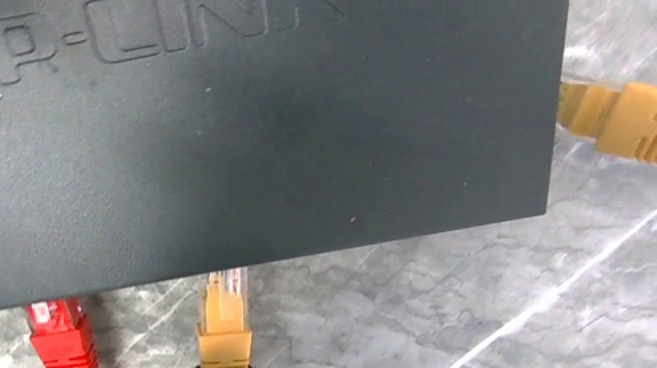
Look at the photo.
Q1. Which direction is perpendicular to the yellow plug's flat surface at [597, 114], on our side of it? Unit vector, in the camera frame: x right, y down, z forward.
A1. [-0.65, 0.19, -0.74]

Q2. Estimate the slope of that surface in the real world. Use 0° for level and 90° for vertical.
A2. 51 deg

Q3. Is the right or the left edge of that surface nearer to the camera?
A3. right

